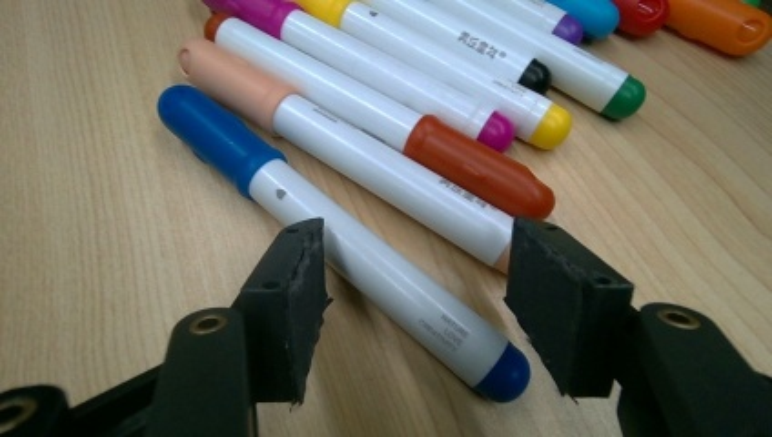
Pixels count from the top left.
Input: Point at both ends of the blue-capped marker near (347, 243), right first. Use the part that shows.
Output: (523, 390) and (165, 91)
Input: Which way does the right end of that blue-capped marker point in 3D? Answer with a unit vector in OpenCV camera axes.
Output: x=0.76, y=0.61, z=-0.22
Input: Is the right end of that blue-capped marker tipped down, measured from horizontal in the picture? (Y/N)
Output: Y
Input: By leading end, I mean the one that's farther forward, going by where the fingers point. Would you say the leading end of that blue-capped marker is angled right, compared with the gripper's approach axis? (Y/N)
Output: N
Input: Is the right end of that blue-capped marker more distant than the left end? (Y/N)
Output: N
